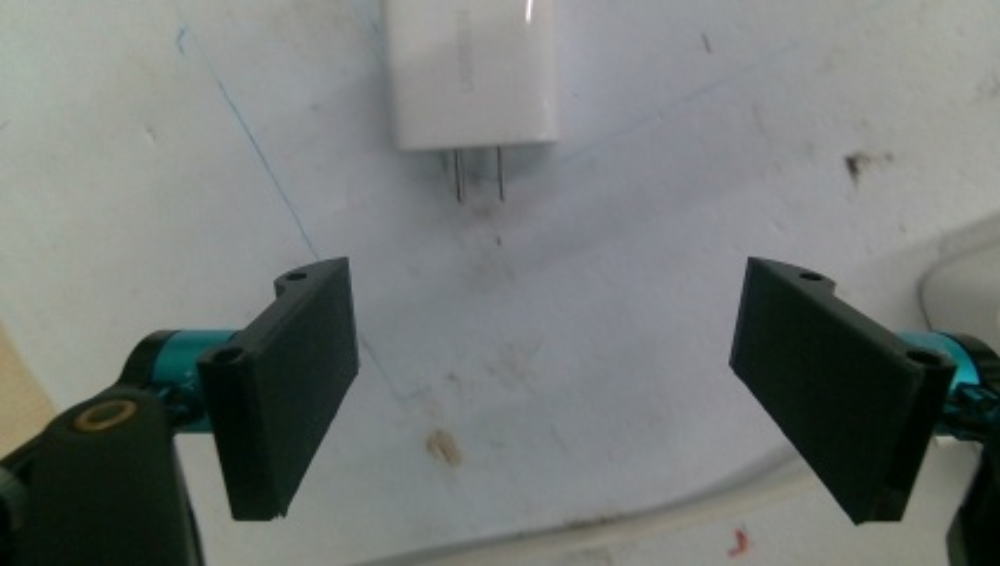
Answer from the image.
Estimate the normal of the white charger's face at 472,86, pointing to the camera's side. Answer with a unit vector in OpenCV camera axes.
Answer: x=-0.03, y=0.32, z=-0.95
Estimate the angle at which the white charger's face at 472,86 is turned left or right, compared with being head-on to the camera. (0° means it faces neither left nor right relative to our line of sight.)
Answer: left by 5°
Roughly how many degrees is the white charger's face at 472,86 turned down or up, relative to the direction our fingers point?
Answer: down by 1°
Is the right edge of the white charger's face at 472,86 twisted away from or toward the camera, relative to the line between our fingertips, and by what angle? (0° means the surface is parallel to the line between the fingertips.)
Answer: toward by 2°
